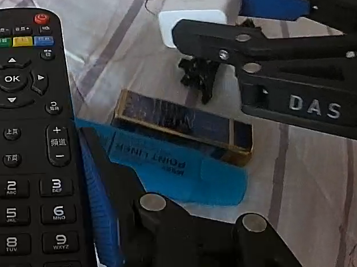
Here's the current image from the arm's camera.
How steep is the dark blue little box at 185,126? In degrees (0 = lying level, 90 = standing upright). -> 1 degree
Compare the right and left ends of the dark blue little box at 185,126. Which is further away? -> right
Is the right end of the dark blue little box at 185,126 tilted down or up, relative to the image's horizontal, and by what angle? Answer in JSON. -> {"direction": "down", "degrees": 17}
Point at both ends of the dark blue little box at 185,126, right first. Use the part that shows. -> 254,146 and 116,105
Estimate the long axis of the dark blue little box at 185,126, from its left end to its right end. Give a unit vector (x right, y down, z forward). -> [0.93, 0.29, 0.22]
